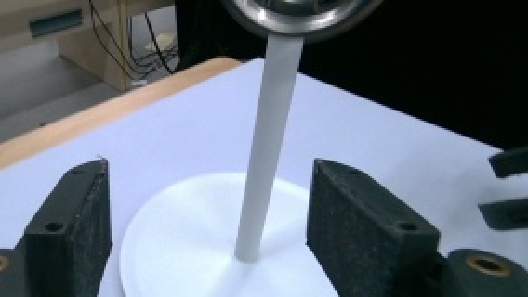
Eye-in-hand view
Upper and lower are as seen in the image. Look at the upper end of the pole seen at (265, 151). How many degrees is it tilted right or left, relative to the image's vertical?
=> 11° right
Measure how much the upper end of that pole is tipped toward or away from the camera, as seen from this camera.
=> 36° toward
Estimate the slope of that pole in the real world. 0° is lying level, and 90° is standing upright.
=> 87°
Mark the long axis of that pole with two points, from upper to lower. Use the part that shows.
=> (287, 36) and (244, 262)
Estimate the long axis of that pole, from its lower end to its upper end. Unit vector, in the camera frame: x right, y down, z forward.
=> (0.15, -0.83, -0.54)
